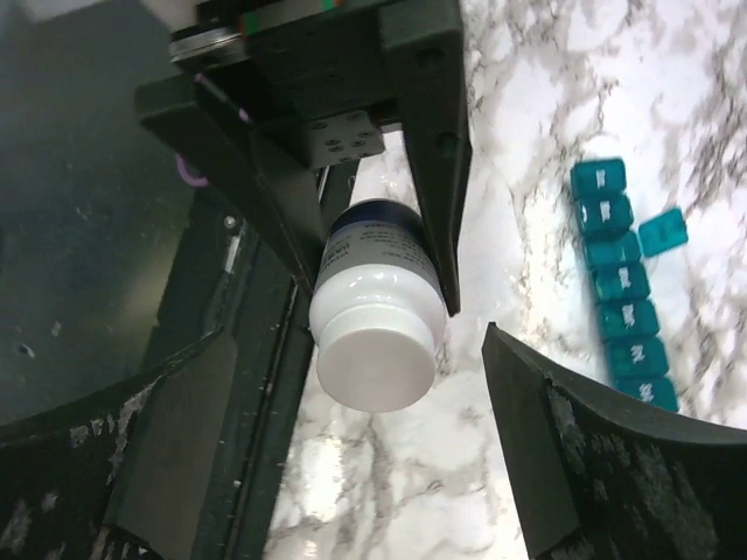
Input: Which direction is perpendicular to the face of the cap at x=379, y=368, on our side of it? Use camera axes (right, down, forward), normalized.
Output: (-0.04, 0.47, -0.88)
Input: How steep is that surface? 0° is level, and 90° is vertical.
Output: 43 deg
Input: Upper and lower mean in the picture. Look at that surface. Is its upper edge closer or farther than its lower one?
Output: closer
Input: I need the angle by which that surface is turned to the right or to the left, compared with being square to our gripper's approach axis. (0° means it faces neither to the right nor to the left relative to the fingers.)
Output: left by 2 deg
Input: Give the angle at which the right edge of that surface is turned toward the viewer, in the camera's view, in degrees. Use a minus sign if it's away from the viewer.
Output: 2
